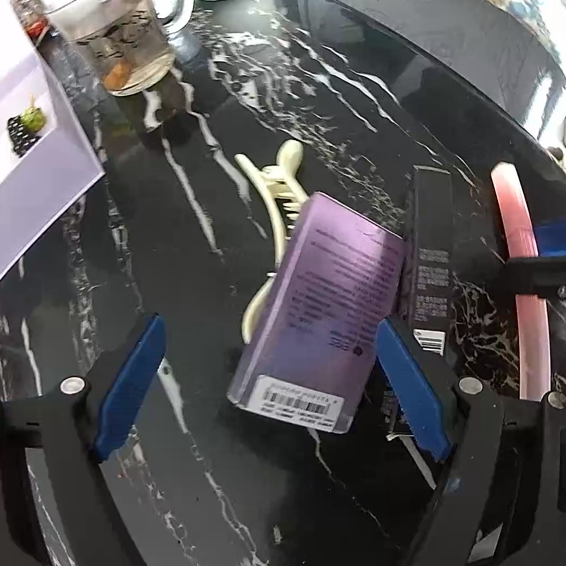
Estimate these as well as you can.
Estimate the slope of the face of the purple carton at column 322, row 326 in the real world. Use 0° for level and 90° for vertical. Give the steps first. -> Normal (right, down, forward): x=0.29, y=-0.08, z=-0.95
Up: x=-0.17, y=-0.29, z=-0.94
Result: 29°
